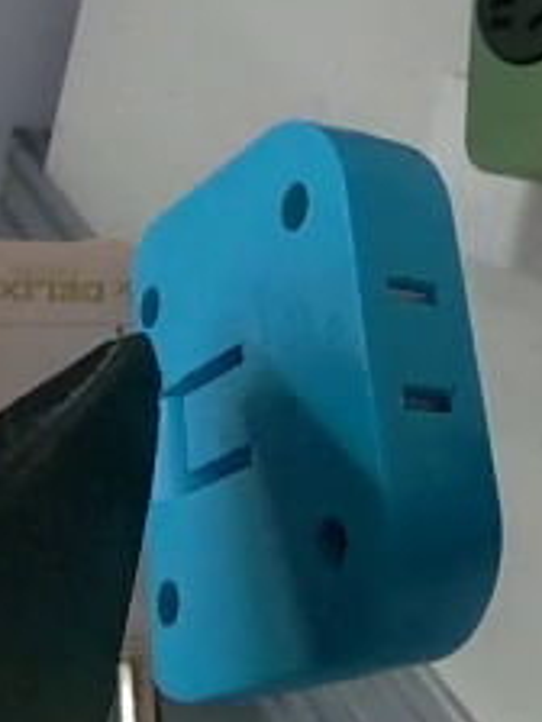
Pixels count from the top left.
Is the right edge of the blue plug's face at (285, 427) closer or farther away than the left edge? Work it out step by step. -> Normal (right, down, forward): (-0.83, -0.05, -0.56)
Result: closer
